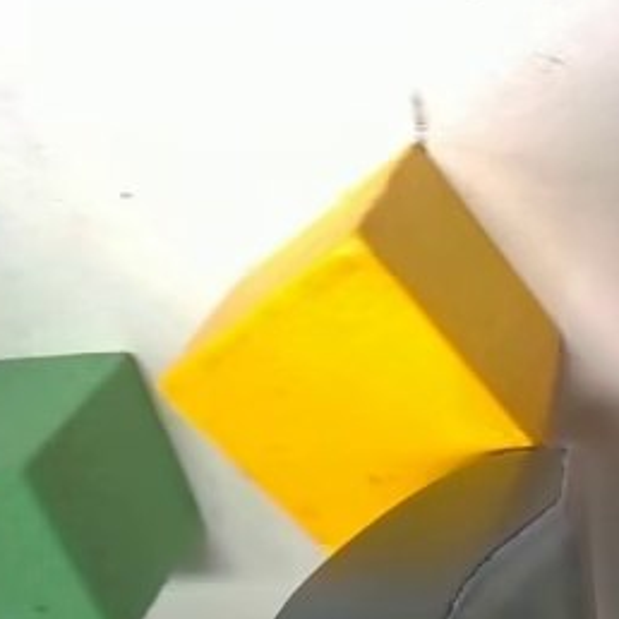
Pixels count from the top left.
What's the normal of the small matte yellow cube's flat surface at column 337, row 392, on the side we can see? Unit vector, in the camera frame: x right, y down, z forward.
[-0.29, 0.40, -0.87]
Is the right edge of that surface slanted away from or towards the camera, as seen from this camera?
towards
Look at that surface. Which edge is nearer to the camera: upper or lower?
upper
